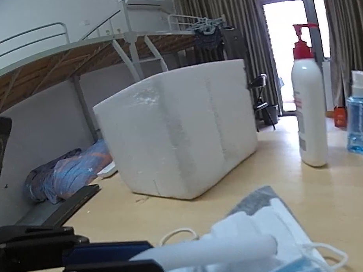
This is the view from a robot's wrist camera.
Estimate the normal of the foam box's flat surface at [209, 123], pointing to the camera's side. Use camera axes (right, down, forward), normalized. (0.68, -0.06, -0.73)
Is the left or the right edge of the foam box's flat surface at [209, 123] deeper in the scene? Right.
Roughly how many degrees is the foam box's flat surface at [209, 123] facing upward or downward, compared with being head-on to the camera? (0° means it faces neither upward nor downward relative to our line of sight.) 6° up.
